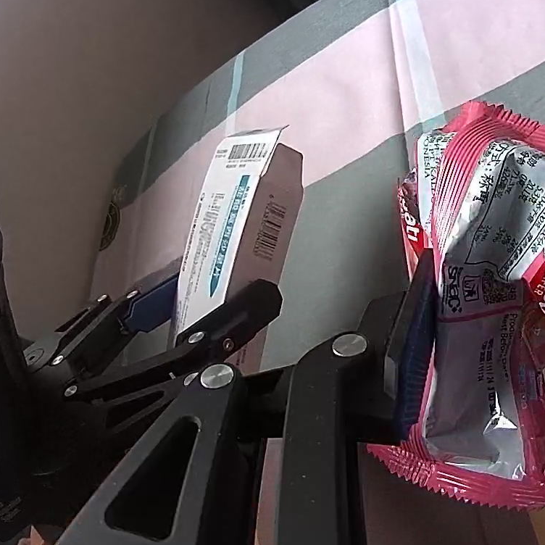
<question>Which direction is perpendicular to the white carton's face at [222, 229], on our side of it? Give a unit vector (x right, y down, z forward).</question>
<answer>x=-0.78, y=-0.24, z=-0.57</answer>
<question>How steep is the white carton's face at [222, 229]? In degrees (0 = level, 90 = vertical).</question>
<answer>2 deg.</answer>
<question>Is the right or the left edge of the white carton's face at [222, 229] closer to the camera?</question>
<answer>Right.</answer>
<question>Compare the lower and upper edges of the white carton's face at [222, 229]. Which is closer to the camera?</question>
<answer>Lower.</answer>
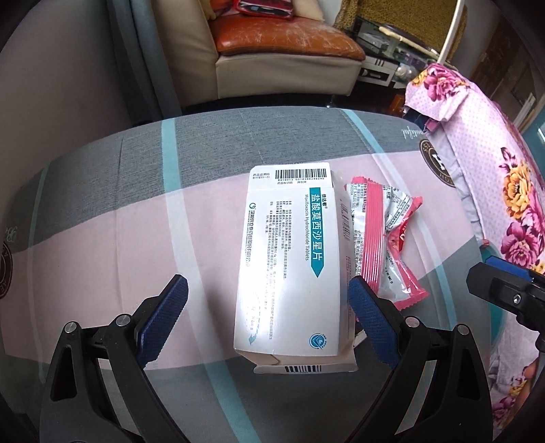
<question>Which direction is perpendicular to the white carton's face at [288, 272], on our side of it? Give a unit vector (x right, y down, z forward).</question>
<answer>x=-0.26, y=-0.43, z=-0.86</answer>
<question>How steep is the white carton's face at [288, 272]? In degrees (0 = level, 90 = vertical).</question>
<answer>21 deg.</answer>
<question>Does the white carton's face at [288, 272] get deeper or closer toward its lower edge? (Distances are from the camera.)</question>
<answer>Closer.</answer>
